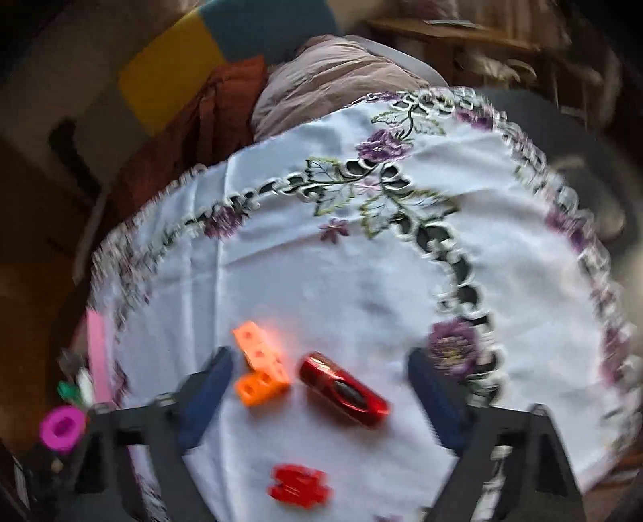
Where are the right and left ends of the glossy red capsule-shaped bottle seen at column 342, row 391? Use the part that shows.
column 383, row 420 and column 302, row 360
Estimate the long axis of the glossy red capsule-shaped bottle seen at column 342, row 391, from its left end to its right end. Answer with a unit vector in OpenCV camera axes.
[0.76, 0.43, -0.49]
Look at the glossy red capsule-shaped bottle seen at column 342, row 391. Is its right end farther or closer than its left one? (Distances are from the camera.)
closer
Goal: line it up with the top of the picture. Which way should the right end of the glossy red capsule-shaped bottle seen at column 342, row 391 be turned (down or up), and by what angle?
turn it up by 37°
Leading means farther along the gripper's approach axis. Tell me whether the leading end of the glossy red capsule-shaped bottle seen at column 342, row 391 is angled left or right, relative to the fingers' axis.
left
